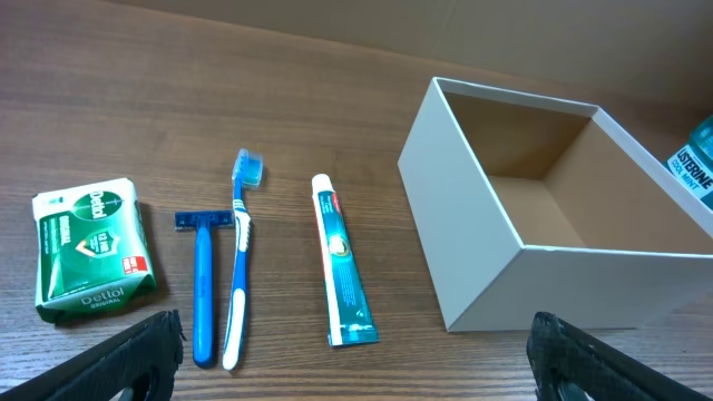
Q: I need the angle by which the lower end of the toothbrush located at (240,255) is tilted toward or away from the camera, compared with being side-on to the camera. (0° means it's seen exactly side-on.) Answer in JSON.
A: {"direction": "toward", "degrees": 38}
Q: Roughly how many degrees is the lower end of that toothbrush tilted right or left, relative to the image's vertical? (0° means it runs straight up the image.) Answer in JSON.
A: {"direction": "left", "degrees": 3}
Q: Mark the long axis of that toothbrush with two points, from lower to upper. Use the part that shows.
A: (234,370) and (245,149)
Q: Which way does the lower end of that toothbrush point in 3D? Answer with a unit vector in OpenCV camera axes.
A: x=0.17, y=0.73, z=-0.67
